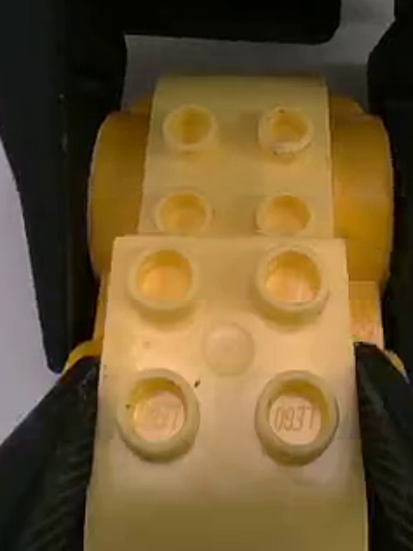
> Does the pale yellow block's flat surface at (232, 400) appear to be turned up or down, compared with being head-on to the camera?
Up
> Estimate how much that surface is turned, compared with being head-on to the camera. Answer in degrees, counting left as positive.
1
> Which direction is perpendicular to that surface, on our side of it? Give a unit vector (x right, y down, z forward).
[-0.05, -0.33, -0.94]
